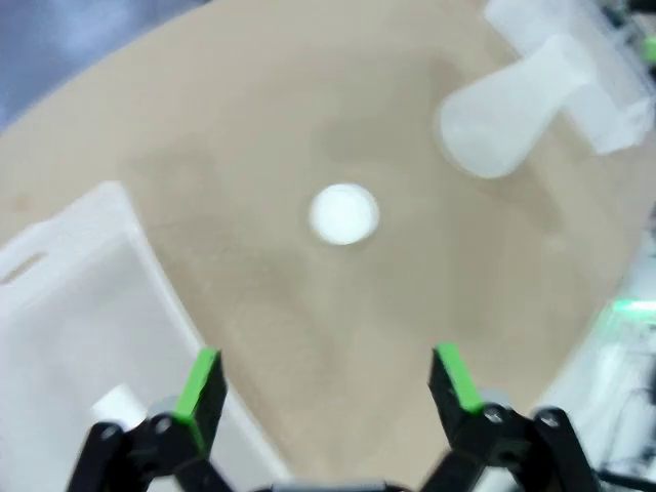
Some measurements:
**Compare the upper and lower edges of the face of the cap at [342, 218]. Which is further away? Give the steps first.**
Normal (right, down, forward): [0.27, -0.25, -0.93]
Result: Upper

